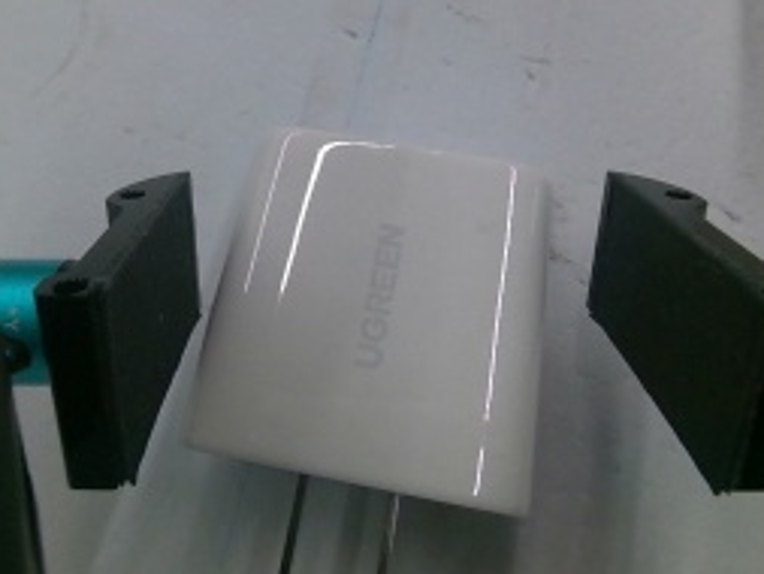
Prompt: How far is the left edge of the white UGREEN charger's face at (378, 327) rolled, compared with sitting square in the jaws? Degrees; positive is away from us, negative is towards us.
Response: 1

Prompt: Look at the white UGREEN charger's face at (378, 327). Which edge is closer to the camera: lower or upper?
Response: lower

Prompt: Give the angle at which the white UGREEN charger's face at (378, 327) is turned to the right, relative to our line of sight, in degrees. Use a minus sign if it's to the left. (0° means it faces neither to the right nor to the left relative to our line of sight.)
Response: 2

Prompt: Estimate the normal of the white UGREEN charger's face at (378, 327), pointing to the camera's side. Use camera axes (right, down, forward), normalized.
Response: [0.04, -0.28, -0.96]

